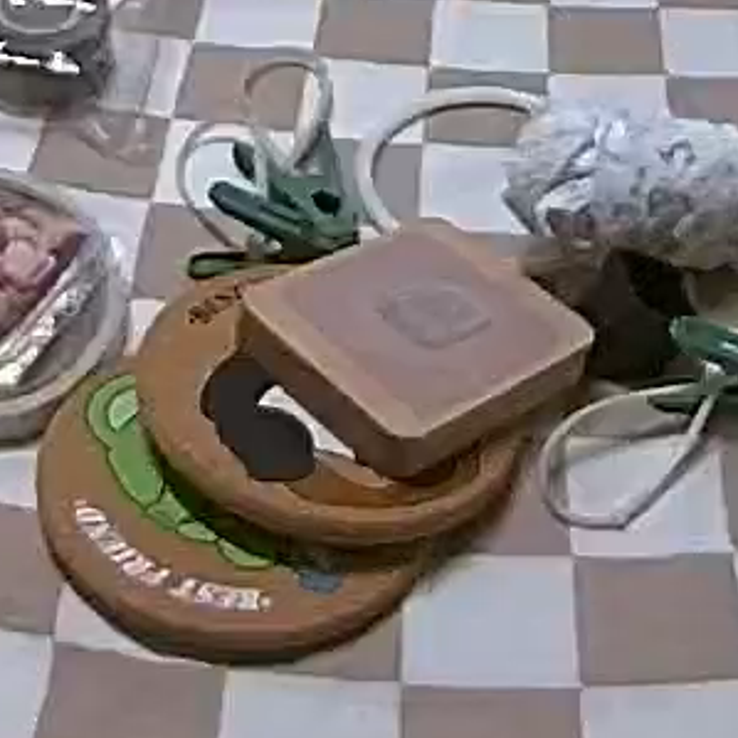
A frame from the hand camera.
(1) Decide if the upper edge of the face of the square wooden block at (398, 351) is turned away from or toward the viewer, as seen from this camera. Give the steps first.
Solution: Normal (right, down, forward): (0.19, -0.72, -0.67)
Result: Away from the viewer
